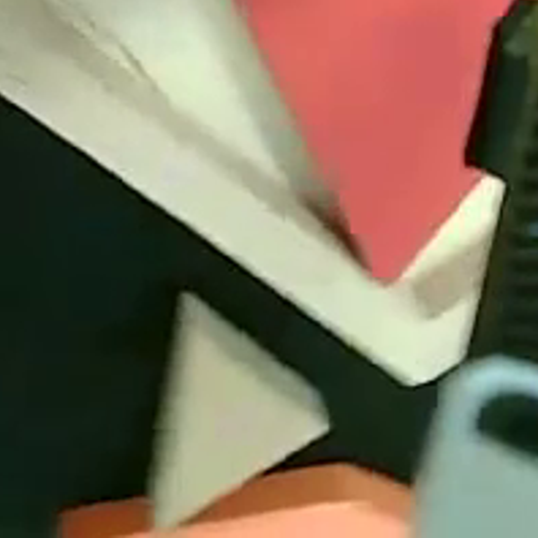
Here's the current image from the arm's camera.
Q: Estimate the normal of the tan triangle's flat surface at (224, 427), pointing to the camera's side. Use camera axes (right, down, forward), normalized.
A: (0.31, 0.61, -0.73)
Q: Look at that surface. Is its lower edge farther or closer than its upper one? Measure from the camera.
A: Farther
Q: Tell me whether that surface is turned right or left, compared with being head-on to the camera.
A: Right
